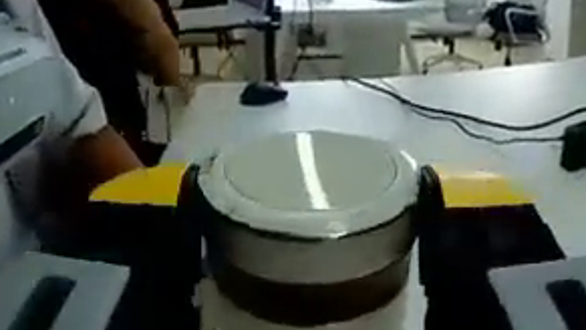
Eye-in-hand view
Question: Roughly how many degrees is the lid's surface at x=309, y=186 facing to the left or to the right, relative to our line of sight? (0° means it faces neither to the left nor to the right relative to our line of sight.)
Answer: 4 deg to the right

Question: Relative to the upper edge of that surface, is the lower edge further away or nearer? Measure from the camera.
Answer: nearer

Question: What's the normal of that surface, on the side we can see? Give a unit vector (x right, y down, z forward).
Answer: [0.03, -0.83, -0.56]

